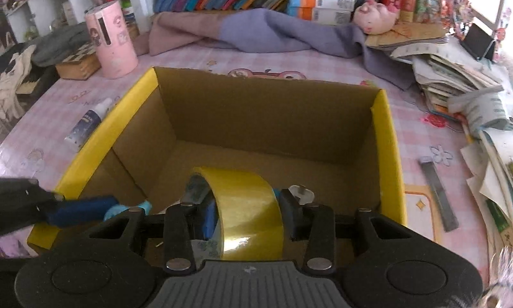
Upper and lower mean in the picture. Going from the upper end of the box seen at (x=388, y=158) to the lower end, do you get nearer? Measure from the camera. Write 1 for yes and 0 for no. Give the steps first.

Ends: lower (x=393, y=227); upper (x=376, y=90)
Axis, upper to lower (right, down, forward): x=-0.24, y=0.77, z=-0.59
Result: 1

